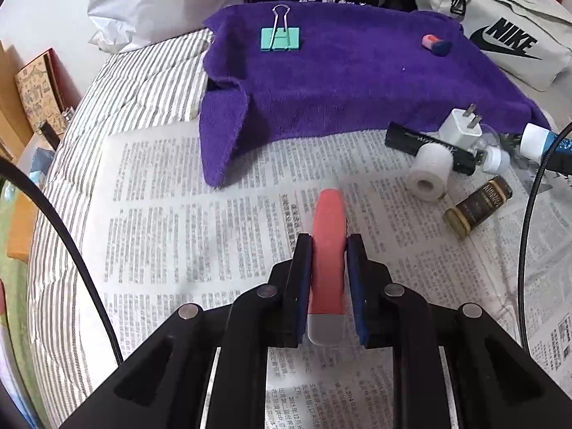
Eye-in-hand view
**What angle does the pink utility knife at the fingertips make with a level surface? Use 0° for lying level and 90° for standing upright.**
1°

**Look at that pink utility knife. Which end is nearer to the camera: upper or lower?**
the lower end

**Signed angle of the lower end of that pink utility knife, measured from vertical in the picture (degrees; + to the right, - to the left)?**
-2

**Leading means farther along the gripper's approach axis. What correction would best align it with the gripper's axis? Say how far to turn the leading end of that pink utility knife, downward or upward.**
turn it 41° downward

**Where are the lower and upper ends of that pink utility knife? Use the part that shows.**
325,345 and 331,188

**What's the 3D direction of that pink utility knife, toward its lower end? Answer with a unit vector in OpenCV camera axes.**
[-0.11, 0.90, -0.42]

